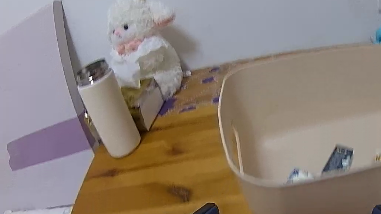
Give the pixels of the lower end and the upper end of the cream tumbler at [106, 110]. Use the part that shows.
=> [128, 154] and [88, 64]
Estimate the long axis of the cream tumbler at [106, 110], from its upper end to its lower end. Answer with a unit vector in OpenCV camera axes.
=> (0.28, 0.84, 0.47)
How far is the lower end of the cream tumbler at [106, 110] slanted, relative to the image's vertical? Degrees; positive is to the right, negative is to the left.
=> 24
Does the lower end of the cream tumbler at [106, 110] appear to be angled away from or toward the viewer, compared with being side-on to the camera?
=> away from the viewer
